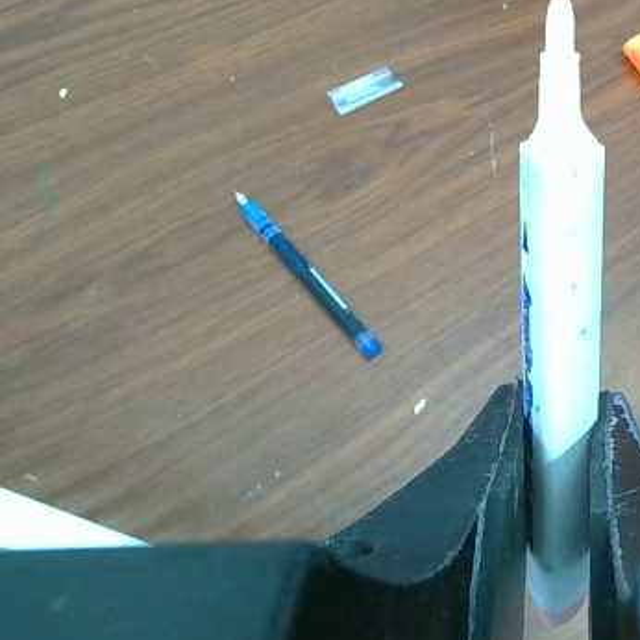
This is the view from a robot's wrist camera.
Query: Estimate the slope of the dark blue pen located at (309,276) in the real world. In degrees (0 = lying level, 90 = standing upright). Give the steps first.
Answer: Ends: upper (235,193); lower (378,354)
Axis, lower to upper (right, down, forward): [-0.58, -0.71, 0.39]
Up: [-0.15, -0.37, -0.92]
Result: 1 deg.
